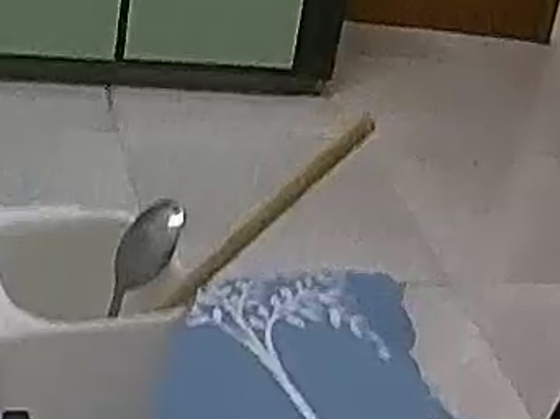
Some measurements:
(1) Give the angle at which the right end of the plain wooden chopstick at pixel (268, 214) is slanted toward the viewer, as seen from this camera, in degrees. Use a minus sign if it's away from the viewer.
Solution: 27
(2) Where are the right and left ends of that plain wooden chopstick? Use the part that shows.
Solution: (371, 117) and (163, 308)
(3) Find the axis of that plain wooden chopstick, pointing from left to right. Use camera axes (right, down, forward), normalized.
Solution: [0.67, -0.60, -0.44]
